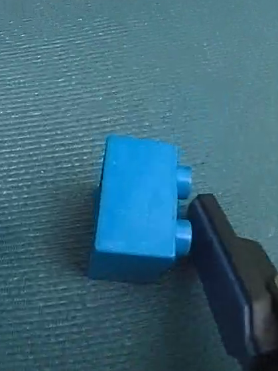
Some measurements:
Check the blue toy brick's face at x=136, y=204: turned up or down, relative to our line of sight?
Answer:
Up
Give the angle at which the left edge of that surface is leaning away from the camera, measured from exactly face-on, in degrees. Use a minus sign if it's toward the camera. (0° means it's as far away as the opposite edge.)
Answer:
-10
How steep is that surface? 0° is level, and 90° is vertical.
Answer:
6 degrees
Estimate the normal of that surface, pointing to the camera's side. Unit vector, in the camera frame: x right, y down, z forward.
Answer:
[0.16, -0.39, -0.91]
